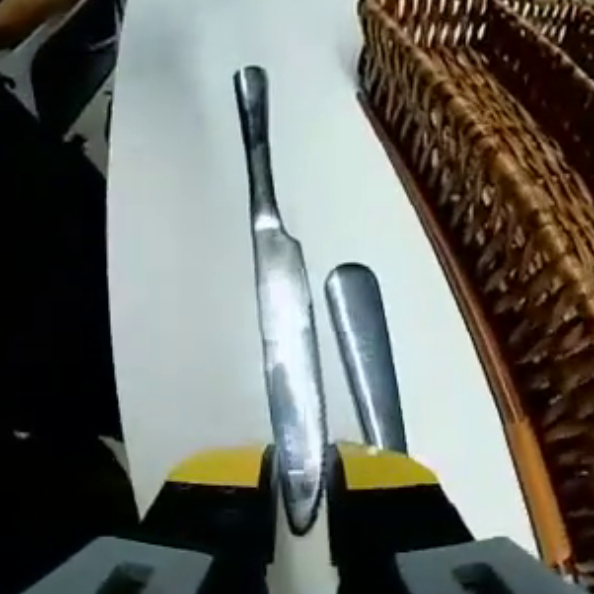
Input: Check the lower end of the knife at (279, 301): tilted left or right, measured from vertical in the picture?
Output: right
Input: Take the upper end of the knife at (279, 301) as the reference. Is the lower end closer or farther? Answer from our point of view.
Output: closer
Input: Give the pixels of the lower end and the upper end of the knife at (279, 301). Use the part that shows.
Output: (318, 531) and (245, 68)
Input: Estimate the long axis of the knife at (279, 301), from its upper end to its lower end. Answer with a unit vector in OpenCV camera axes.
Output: [0.16, 0.88, -0.45]
